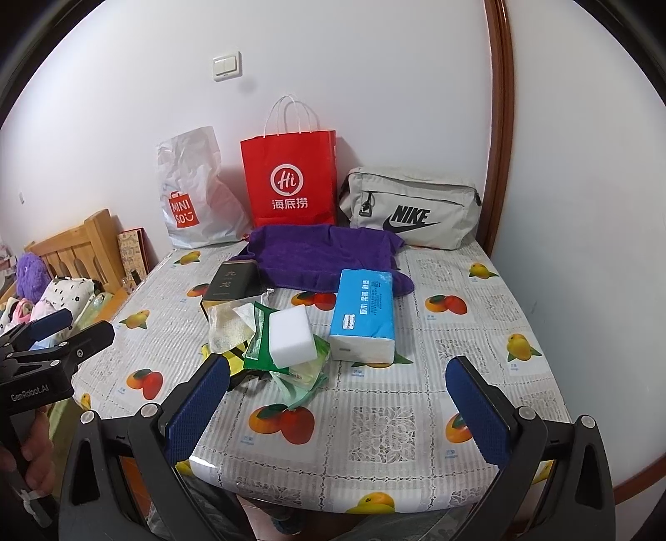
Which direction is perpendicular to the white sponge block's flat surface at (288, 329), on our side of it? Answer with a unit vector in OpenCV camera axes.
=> [-0.18, -0.88, -0.45]
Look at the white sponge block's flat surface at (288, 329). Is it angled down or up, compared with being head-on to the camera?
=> up
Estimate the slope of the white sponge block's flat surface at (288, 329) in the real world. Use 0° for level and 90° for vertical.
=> 11°
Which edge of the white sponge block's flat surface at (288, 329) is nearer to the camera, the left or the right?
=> right
